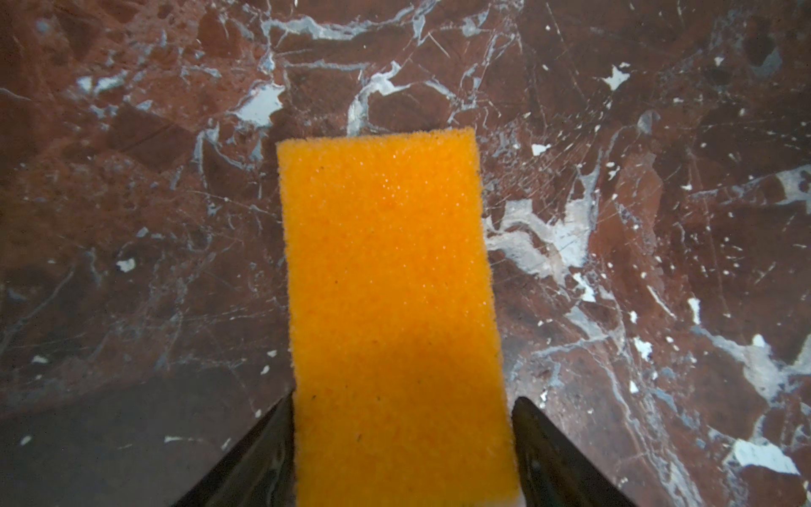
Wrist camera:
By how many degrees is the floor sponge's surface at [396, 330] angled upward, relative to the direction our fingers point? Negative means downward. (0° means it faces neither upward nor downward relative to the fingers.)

34

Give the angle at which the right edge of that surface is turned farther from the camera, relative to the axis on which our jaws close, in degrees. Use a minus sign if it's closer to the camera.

4

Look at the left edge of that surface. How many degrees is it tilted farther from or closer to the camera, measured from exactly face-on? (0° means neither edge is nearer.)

3° closer to the camera

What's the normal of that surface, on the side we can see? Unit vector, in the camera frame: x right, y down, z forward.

[0.08, -0.12, -0.99]

